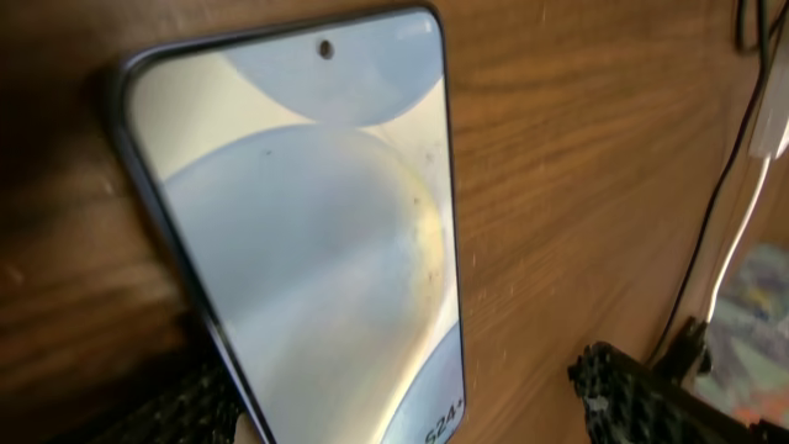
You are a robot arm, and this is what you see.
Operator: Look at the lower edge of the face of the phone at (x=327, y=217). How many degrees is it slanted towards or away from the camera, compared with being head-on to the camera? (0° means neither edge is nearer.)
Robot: 18 degrees away
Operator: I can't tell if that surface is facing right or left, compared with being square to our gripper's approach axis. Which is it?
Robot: right
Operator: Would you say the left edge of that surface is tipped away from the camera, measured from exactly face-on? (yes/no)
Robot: no
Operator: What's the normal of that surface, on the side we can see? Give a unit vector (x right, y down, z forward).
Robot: x=0.67, y=0.26, z=-0.70
